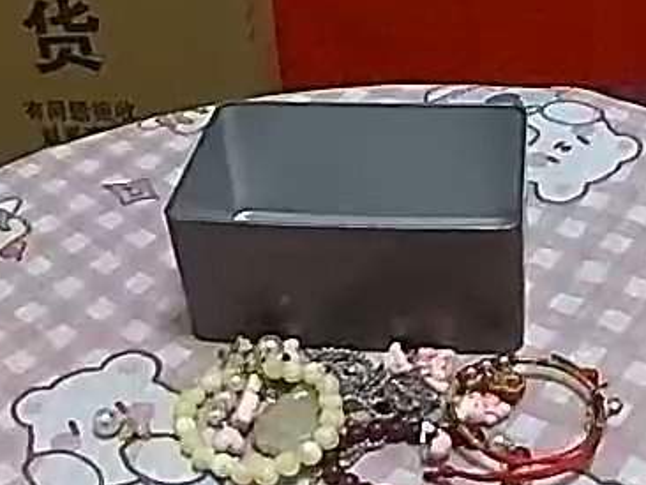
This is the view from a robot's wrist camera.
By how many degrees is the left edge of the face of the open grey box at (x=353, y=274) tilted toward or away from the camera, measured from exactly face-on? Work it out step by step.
Normal (right, down, forward): [-0.17, 0.60, -0.78]
Result: away by 11 degrees

